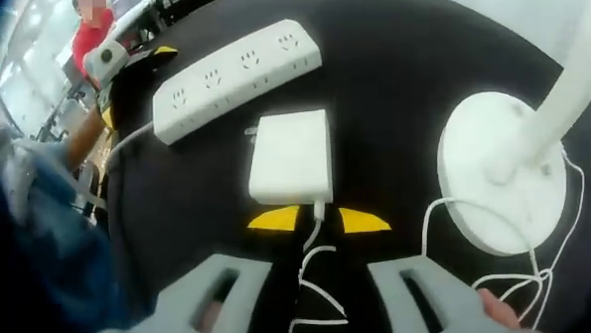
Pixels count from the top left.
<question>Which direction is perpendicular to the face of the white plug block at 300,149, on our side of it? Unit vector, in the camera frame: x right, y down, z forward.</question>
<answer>[-0.22, -0.53, -0.82]</answer>
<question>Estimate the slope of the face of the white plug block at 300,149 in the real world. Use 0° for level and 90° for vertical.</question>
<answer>7°</answer>
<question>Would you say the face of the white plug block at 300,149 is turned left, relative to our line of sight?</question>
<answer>yes</answer>
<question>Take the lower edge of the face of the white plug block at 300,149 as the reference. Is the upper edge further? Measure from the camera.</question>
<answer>yes</answer>
